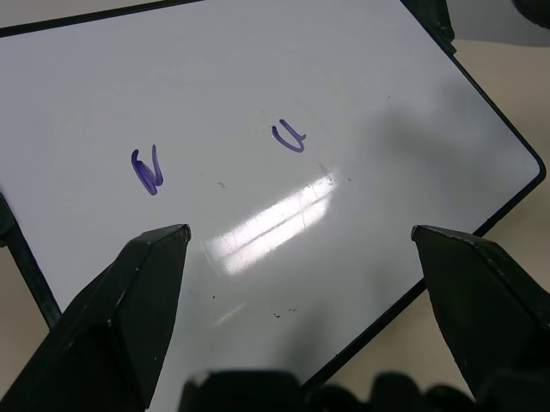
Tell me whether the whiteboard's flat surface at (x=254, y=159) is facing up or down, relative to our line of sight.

Up

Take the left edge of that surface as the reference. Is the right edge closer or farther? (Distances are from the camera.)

Farther

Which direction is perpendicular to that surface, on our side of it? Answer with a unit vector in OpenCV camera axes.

(0.28, -0.39, -0.88)

